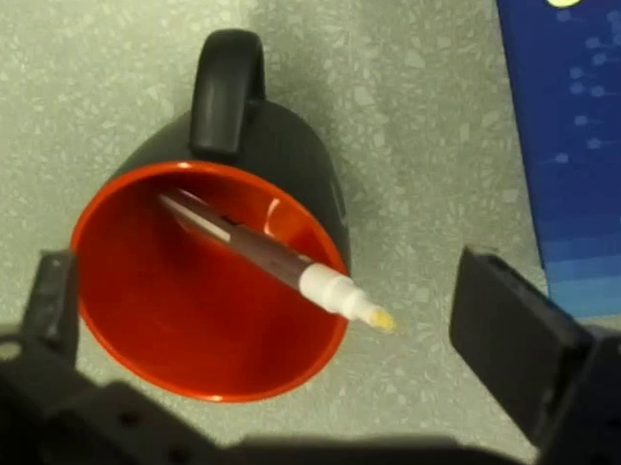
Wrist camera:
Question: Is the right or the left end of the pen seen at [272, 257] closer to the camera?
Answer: The right end.

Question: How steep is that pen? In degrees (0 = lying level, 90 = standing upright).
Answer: 45 degrees.

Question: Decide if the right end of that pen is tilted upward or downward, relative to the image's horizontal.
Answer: Downward.

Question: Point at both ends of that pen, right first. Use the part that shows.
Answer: [394, 327] and [160, 193]

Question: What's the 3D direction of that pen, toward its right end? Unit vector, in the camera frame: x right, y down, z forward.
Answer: [0.64, 0.32, -0.70]

